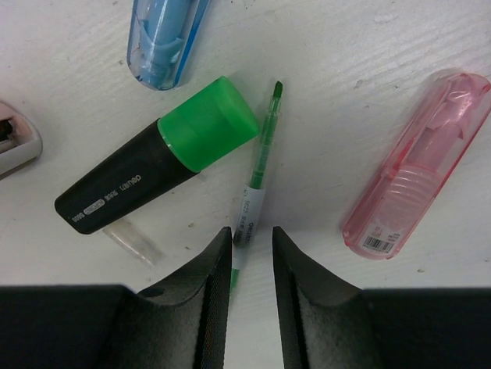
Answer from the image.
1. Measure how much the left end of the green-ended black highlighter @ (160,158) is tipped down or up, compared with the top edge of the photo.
Down by 35°.
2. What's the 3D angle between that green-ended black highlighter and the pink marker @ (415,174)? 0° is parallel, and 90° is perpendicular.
36°.
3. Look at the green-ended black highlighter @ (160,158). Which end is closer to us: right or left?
The right end.
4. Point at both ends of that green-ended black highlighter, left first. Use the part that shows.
(68,224) and (243,99)
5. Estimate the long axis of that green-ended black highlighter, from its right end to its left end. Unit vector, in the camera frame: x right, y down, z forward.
x=-0.81, y=0.47, z=0.36
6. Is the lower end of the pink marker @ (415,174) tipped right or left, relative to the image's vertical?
Left.
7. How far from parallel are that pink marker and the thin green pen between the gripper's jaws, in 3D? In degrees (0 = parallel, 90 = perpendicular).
9°.
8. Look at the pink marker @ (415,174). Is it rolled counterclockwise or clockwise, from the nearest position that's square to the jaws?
Clockwise.
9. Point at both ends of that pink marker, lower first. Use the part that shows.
(363,258) and (475,74)
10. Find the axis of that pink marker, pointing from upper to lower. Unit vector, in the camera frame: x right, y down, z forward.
x=-0.34, y=0.87, z=0.36
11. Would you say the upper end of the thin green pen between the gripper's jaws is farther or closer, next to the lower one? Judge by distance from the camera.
Closer.
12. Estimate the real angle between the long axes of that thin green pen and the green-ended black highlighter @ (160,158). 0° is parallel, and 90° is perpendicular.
44°.
